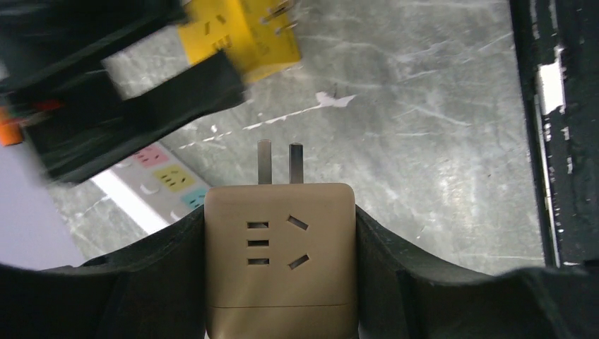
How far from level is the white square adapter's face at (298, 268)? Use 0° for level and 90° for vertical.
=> 37 deg.
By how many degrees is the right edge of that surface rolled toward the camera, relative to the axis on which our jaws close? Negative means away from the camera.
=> 0
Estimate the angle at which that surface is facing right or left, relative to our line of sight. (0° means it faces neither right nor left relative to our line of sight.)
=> 1 deg left.
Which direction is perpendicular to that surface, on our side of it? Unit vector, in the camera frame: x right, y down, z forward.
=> x=-0.01, y=-0.08, z=-1.00
